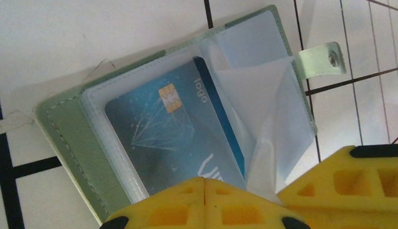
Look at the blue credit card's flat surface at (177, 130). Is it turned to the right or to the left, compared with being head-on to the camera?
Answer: right
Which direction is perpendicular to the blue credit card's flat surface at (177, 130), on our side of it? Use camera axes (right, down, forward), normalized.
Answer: (0.62, -0.04, -0.79)
